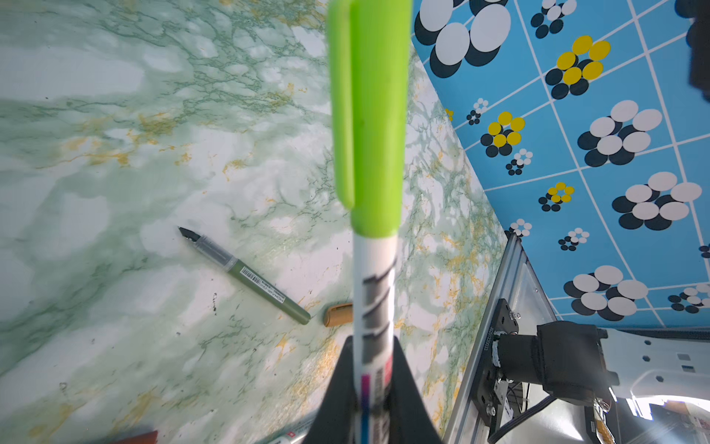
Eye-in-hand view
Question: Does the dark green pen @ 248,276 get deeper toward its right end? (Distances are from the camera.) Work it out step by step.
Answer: Ends: right 308,321; left 180,226
Axis, left to right (right, down, forward): x=0.70, y=0.64, z=0.31
Result: yes

